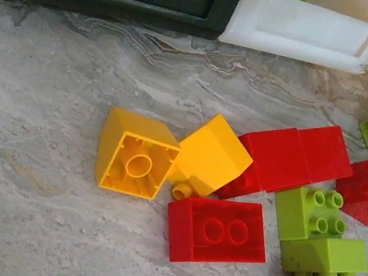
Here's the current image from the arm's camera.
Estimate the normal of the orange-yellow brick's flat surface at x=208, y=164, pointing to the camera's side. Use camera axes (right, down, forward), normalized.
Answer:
x=0.00, y=0.14, z=-0.99
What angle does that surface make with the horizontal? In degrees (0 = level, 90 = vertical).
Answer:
45°
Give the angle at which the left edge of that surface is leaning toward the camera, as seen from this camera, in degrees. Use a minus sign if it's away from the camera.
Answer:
3
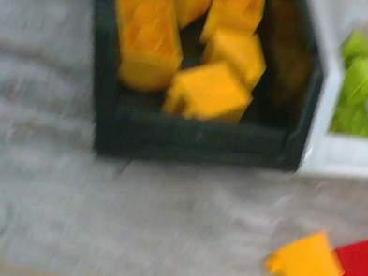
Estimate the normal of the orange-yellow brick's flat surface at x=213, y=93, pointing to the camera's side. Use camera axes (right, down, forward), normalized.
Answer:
x=0.21, y=-0.49, z=-0.85
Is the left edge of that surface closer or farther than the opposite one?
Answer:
Closer
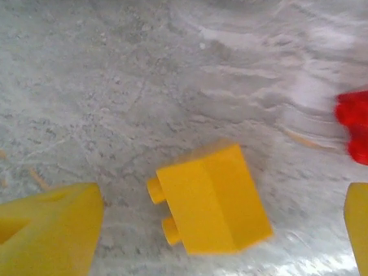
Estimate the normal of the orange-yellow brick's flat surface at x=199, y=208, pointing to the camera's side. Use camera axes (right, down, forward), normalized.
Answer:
x=-0.56, y=0.21, z=-0.80
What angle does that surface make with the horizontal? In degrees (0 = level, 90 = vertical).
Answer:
37°
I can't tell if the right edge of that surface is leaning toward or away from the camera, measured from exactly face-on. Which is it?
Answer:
Toward the camera
